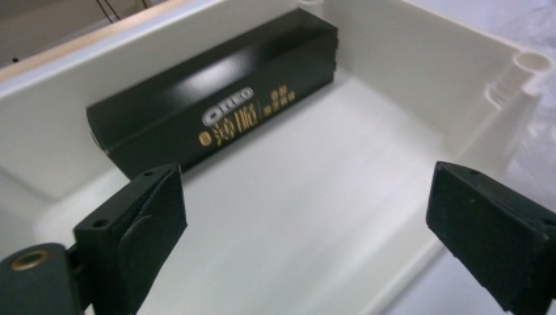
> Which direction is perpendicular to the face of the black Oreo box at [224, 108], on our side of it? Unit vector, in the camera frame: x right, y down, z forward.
(0.60, 0.60, -0.53)
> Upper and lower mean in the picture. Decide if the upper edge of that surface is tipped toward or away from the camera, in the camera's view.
Toward
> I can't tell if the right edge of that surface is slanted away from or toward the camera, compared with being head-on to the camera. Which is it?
Away
